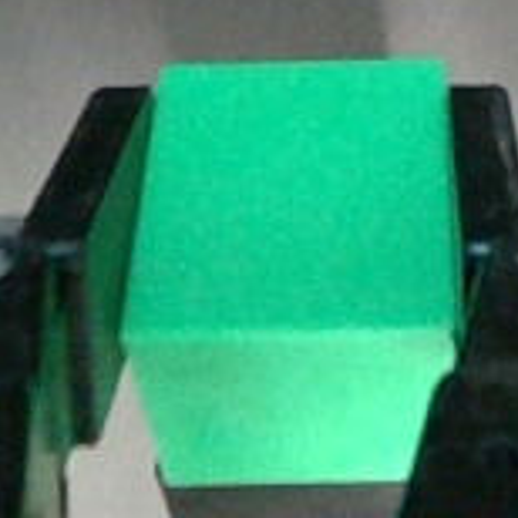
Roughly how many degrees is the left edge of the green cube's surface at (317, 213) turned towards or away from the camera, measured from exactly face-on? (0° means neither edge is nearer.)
away by 5°

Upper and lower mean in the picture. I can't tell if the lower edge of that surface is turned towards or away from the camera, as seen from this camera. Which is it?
towards

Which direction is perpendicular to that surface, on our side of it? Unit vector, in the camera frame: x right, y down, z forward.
x=-0.11, y=-0.46, z=-0.88

